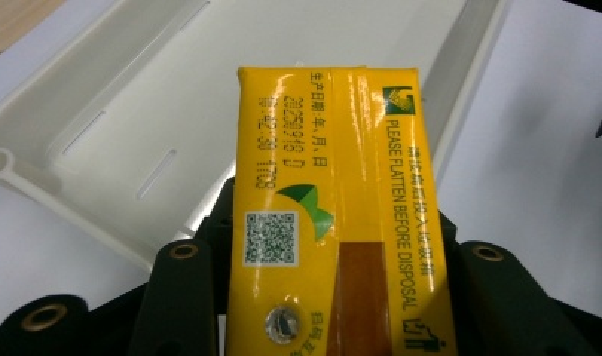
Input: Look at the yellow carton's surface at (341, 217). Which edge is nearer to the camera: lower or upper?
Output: Lower.
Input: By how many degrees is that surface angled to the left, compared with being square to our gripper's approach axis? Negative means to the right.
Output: -1
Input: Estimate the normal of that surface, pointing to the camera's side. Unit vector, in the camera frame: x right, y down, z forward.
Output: x=0.05, y=-0.27, z=-0.96
